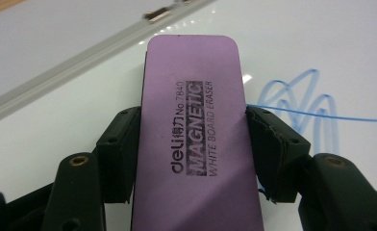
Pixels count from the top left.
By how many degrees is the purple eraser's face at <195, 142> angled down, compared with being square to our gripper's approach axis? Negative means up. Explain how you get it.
Normal (right, down, forward): x=0.07, y=-0.38, z=-0.92
Fingers: x=-0.07, y=-0.30, z=0.95
Result: -40
